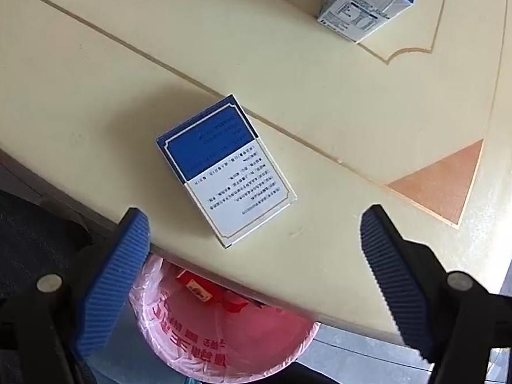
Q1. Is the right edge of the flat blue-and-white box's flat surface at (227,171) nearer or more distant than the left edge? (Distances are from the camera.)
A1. More distant

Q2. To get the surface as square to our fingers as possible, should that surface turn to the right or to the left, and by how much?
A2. Turn it 14° left

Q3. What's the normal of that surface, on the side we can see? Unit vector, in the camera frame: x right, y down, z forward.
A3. (0.23, 0.04, -0.97)

